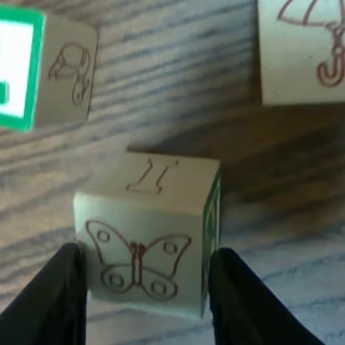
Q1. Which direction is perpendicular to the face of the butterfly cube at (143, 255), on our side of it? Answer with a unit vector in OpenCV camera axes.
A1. [-0.18, 0.27, -0.95]

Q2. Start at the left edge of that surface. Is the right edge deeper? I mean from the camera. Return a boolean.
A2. False

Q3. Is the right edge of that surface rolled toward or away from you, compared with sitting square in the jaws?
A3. Toward me.

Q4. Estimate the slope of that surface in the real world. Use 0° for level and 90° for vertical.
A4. 5 degrees.

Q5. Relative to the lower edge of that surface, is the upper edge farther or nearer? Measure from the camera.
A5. Nearer.

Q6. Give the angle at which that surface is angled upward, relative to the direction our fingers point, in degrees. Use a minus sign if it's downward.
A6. 16

